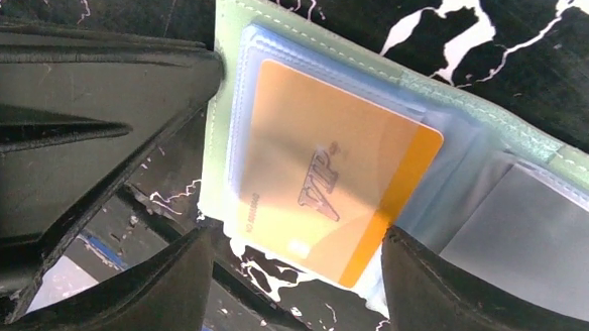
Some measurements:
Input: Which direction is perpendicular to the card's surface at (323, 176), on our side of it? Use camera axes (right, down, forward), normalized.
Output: [-0.40, 0.57, -0.72]
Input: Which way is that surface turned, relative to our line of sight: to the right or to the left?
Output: To the left.
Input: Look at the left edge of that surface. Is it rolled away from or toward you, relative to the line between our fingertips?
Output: Away from me.
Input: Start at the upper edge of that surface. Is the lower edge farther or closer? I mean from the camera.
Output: Farther.
